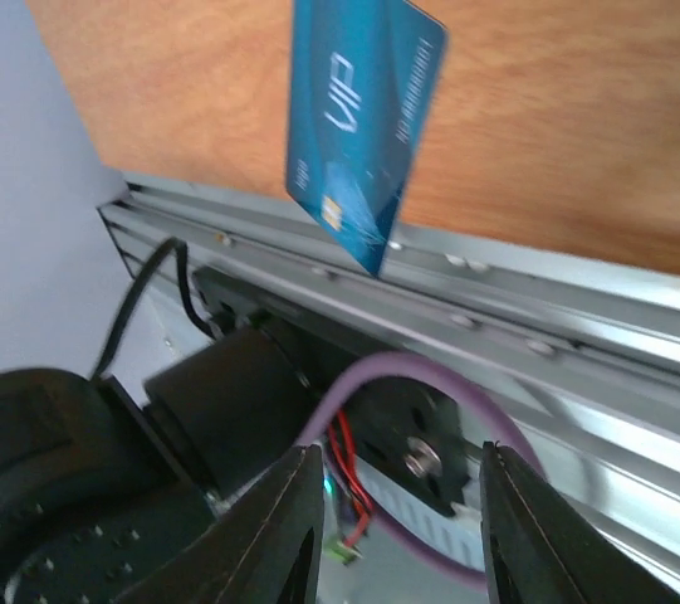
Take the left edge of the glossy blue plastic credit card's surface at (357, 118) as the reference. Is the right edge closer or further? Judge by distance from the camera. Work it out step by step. Normal (right, down, forward): [-0.75, 0.47, -0.46]
Result: closer
